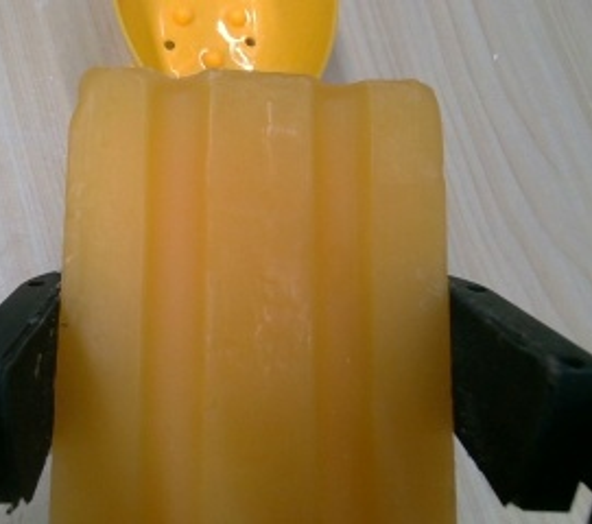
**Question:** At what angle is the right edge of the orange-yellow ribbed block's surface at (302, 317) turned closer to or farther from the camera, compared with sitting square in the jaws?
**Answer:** 4 degrees farther

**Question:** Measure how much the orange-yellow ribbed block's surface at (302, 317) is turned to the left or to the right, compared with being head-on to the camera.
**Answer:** 16 degrees right

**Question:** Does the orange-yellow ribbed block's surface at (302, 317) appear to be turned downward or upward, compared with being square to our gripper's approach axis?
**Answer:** up

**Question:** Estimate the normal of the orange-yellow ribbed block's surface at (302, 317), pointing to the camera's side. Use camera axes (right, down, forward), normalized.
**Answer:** x=0.27, y=-0.10, z=-0.96

